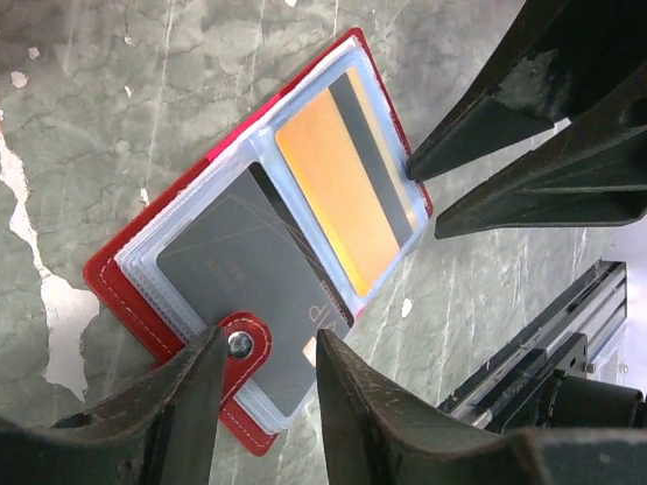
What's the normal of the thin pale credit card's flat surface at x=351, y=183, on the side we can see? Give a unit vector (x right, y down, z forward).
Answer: [0.71, 0.05, -0.70]
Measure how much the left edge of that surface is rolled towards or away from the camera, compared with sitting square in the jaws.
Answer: 40 deg towards
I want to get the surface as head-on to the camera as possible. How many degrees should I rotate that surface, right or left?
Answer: turn it 49 deg left
